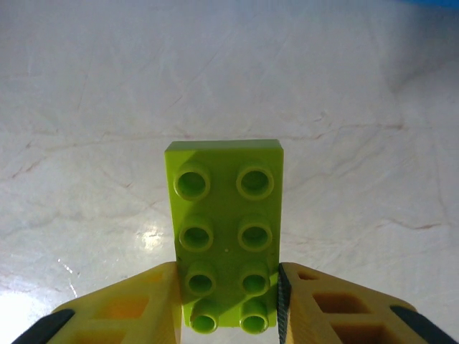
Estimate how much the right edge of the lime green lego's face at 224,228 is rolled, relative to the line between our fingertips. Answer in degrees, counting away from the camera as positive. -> -2
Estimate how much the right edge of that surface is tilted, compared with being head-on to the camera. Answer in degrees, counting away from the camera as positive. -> -3
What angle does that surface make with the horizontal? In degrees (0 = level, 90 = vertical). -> 2 degrees
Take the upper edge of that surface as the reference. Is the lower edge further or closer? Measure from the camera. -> further
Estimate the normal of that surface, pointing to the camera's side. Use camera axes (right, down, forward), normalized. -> x=-0.02, y=0.32, z=-0.95
